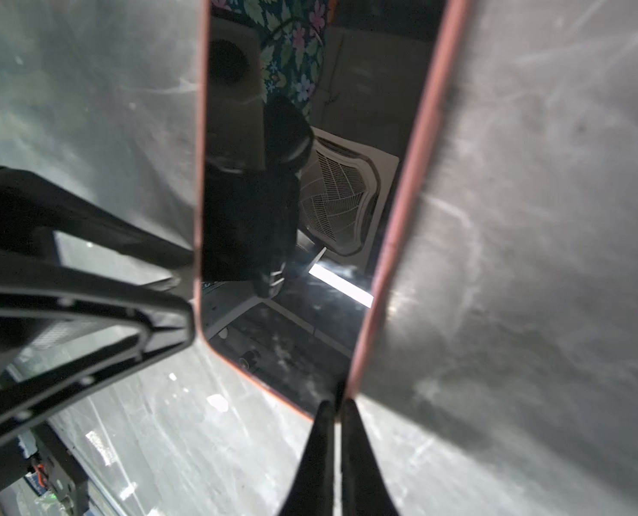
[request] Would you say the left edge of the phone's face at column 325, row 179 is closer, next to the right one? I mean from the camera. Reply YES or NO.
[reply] NO
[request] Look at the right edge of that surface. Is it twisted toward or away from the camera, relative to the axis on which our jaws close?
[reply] toward
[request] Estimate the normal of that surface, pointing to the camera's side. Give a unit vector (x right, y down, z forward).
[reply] [-0.50, 0.25, -0.83]
